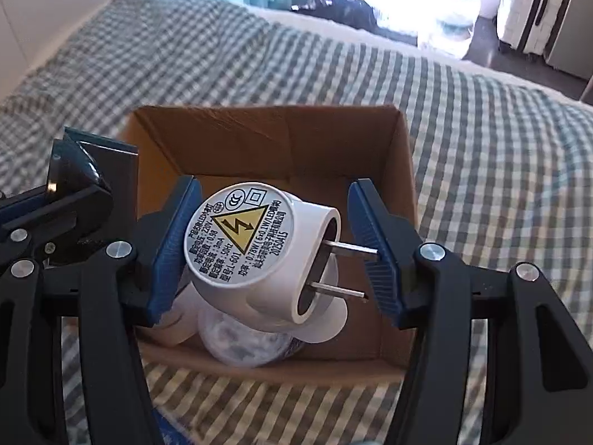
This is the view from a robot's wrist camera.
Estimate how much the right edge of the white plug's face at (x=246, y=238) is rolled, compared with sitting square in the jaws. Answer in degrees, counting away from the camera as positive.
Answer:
-17
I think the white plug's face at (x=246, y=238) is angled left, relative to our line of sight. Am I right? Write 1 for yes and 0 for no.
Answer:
1
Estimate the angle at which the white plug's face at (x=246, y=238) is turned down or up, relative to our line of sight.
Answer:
Up by 30°
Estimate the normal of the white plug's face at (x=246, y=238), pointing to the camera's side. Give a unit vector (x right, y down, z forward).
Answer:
x=-0.24, y=-0.50, z=-0.83
